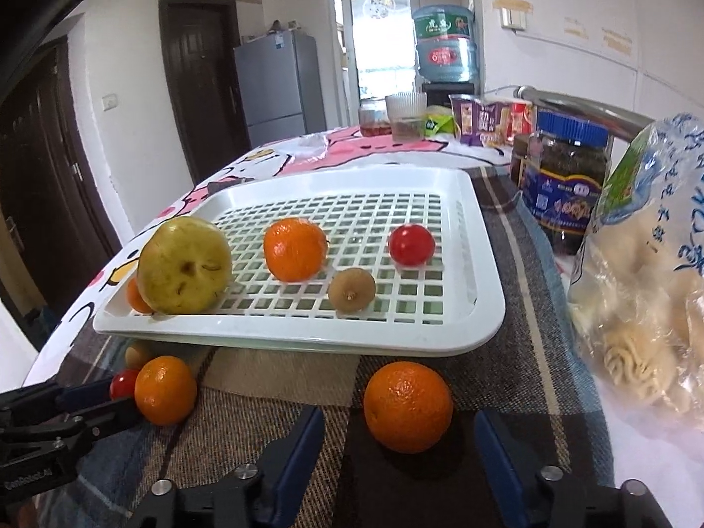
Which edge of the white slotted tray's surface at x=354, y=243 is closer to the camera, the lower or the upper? The lower edge.
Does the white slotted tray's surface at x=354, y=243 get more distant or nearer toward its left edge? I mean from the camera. More distant.
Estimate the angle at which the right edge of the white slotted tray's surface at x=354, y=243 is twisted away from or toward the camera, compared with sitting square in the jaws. Toward the camera by 3 deg.
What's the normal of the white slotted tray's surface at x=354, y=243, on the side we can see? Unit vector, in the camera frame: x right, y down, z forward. (-0.15, -0.82, -0.55)
